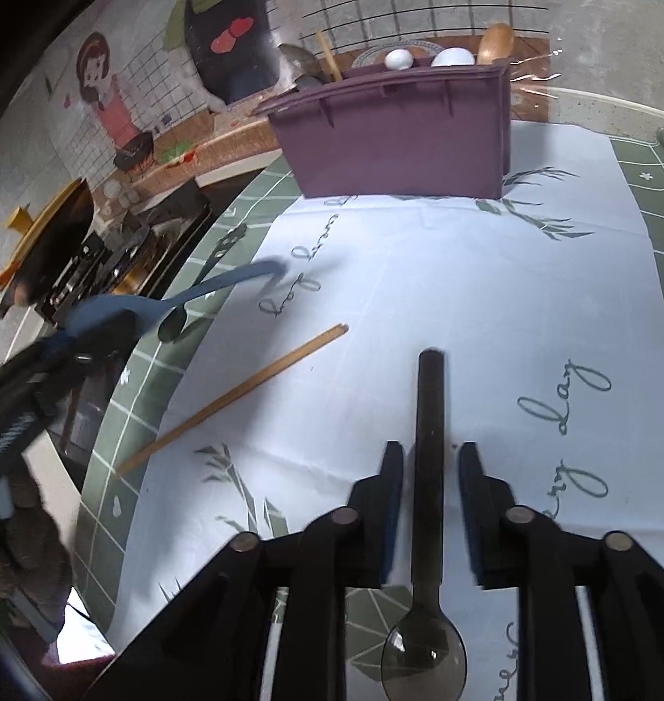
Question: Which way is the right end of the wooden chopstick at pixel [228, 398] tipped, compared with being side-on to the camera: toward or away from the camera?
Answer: toward

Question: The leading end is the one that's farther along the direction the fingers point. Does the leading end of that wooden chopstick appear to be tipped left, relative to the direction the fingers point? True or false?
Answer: false

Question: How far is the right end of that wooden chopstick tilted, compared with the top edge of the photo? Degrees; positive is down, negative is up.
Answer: -33

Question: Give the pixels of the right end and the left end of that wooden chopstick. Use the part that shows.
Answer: [348, 326] and [116, 476]

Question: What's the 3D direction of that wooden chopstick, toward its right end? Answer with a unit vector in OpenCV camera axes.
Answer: (0.87, -0.48, -0.09)

